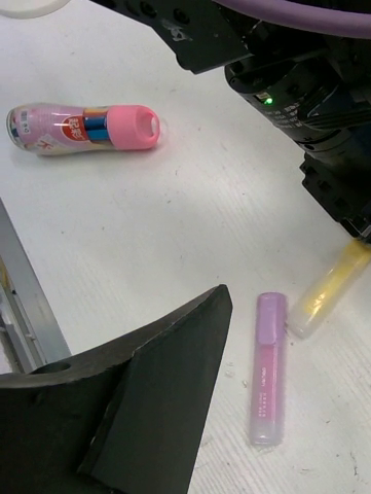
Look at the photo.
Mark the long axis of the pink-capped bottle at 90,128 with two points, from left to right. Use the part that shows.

8,130 and 160,127

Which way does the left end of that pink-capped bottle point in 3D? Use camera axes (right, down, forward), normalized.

x=-0.96, y=0.03, z=0.29

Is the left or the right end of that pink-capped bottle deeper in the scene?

left

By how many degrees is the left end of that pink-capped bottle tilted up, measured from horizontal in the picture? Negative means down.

-1

